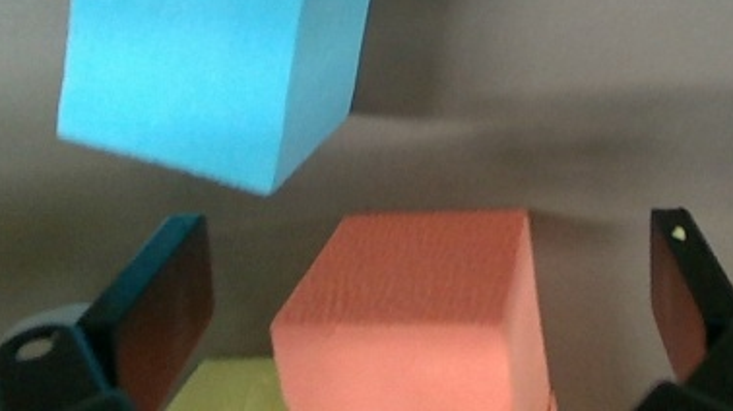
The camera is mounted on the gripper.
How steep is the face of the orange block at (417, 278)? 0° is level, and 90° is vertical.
87 deg
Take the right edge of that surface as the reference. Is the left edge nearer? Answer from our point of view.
nope
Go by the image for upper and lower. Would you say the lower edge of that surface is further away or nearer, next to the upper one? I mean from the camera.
nearer
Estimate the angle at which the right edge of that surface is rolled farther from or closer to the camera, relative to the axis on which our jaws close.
closer by 4 deg
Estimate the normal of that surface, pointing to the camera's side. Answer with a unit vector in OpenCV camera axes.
x=-0.11, y=-0.93, z=-0.36
